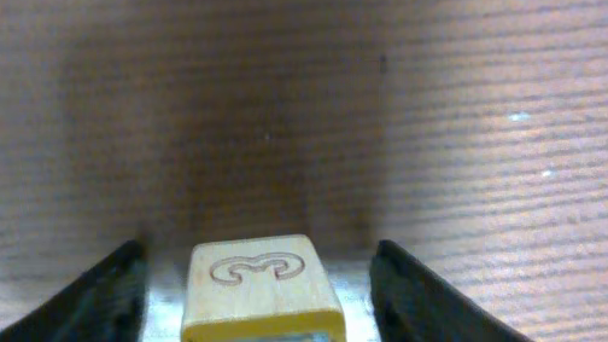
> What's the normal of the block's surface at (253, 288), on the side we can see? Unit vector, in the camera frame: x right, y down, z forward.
[-0.03, -0.95, -0.32]
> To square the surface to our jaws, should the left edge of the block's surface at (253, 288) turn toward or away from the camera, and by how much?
turn it 4 deg toward the camera
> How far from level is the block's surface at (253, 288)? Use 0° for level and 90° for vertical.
88 deg
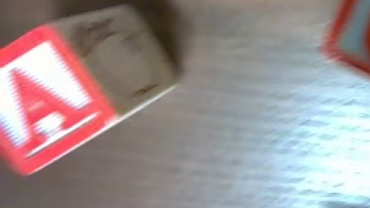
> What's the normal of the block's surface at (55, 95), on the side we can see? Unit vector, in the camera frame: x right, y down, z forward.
[-0.44, 0.35, -0.82]
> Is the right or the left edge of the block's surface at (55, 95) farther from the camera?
the left edge
